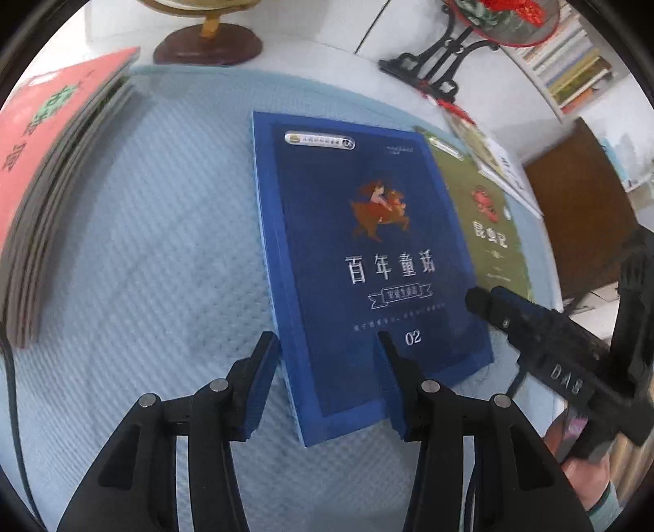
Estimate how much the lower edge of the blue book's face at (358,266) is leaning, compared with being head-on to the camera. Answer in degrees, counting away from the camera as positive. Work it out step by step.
Normal (right, down, forward): [0.32, -0.32, -0.89]
Result: -21
